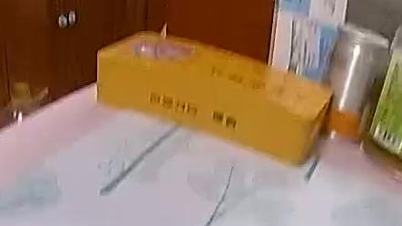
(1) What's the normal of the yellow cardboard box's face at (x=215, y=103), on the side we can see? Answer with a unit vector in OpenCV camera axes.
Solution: (-0.33, 0.14, -0.93)
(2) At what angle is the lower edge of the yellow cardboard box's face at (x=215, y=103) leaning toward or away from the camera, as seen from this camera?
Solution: 7° away
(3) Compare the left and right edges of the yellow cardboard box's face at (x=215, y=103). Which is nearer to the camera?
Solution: right
